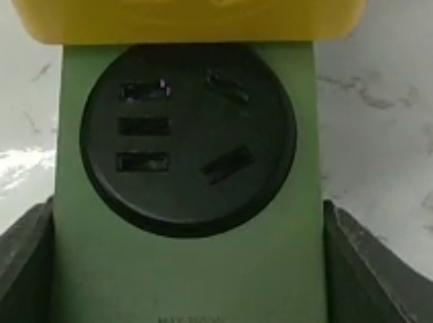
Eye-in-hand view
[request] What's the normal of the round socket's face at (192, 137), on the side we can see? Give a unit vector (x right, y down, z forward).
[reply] [-0.03, -0.26, -0.97]
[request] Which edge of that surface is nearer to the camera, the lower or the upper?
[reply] lower
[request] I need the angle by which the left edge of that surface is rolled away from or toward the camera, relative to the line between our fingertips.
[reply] 3° away
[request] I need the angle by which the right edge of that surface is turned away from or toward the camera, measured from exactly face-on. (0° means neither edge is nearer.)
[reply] 3° toward
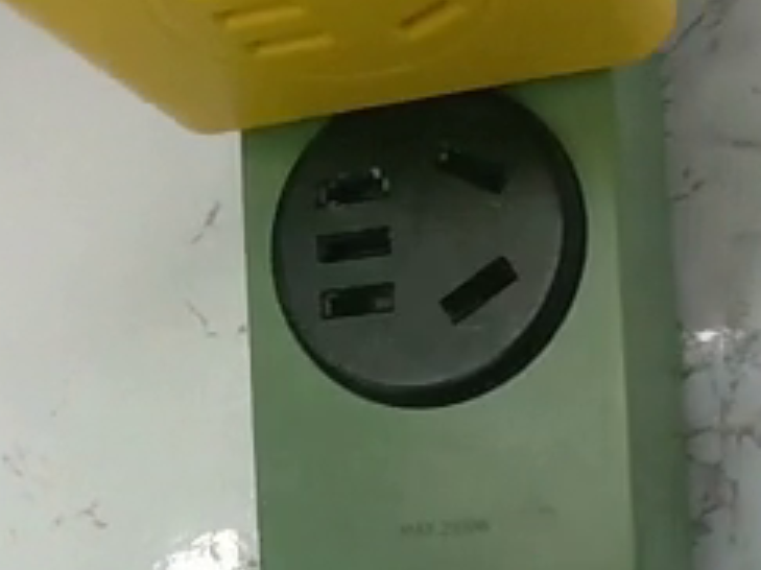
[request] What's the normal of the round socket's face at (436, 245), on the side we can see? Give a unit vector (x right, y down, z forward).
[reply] [-0.37, -0.26, -0.89]
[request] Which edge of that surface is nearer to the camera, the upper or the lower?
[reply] lower
